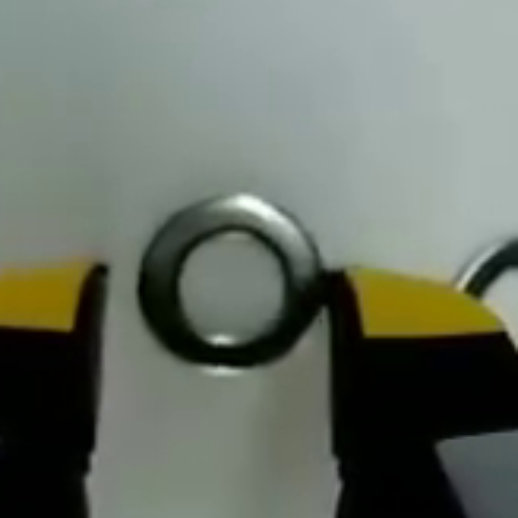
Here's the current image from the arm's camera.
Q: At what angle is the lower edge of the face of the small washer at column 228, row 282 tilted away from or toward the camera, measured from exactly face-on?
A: Away by 6 degrees.
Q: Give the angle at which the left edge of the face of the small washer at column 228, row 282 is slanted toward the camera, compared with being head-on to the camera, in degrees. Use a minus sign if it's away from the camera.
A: 3
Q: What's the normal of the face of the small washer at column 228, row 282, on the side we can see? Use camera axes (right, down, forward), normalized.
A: x=0.09, y=0.07, z=-0.99
